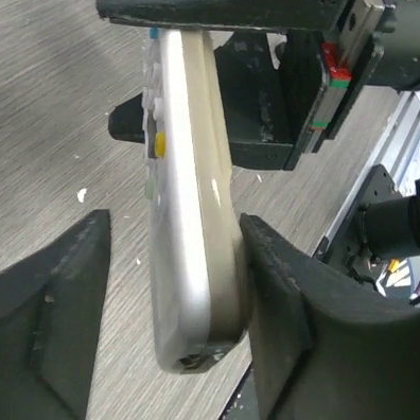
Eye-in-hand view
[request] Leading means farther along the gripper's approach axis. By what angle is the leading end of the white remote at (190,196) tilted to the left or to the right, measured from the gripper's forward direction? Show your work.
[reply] Ends: upper (177,28); lower (204,371)
Axis, lower to upper (right, down, forward): [-0.09, -0.92, 0.38]
Fingers: [-0.04, -0.82, 0.57]
Result: 4° to the left.
